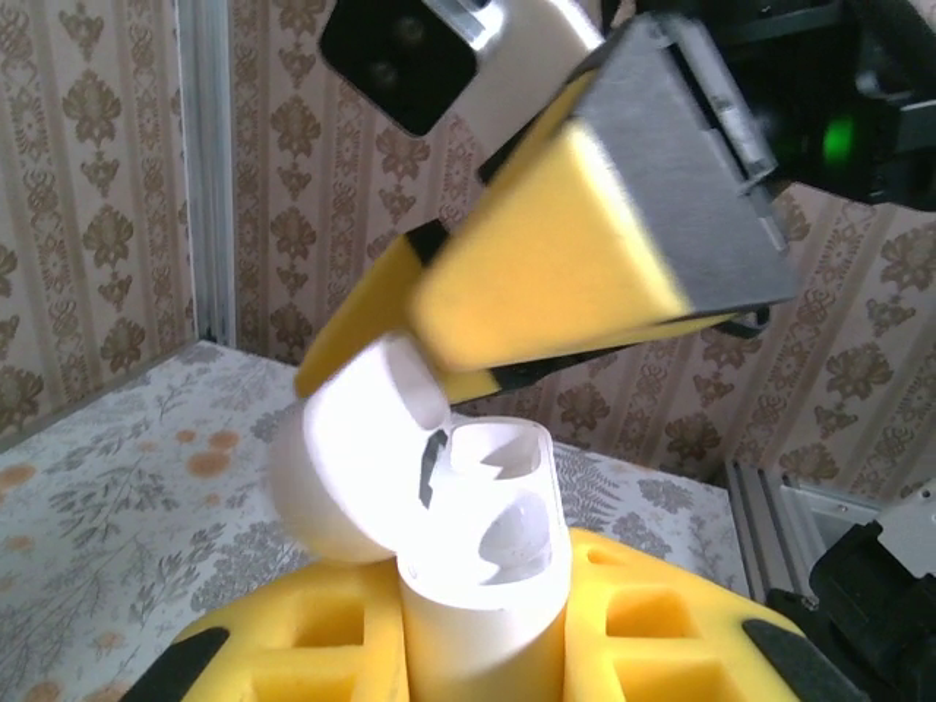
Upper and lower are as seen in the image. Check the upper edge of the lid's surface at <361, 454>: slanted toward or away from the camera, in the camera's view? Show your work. Normal (right, down, forward): [0.83, -0.49, -0.26]
Result: away
